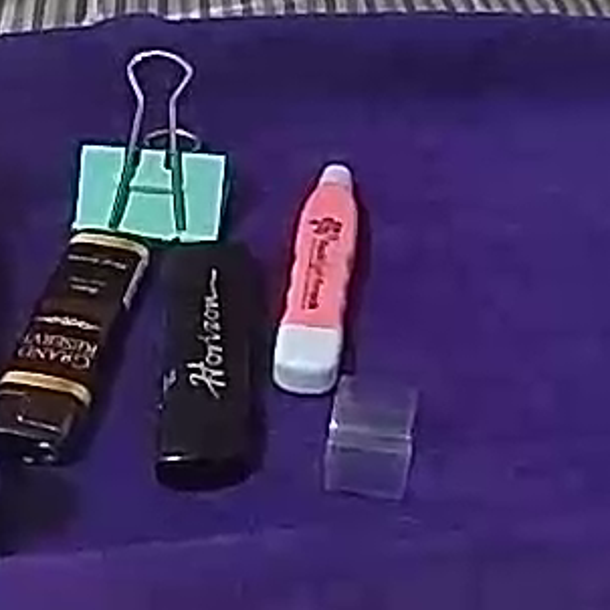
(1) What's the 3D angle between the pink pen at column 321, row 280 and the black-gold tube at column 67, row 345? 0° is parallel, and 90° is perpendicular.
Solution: 2 degrees.
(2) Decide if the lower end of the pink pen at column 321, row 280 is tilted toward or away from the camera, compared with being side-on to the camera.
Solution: Toward.
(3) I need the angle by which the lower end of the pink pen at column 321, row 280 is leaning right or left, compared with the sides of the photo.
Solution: Left by 9 degrees.
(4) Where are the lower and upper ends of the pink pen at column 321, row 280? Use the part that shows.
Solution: column 303, row 396 and column 338, row 164
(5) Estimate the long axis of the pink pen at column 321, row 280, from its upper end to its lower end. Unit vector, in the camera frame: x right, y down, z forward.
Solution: (-0.11, 0.66, -0.74)
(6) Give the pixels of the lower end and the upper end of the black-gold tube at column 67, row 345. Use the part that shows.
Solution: column 22, row 461 and column 114, row 229
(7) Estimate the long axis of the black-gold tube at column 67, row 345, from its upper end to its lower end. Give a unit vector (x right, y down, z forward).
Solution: (-0.15, 0.66, -0.74)
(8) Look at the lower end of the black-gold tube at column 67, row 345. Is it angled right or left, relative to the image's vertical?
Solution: Left.
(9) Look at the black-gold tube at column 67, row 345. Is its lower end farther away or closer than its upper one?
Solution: Closer.
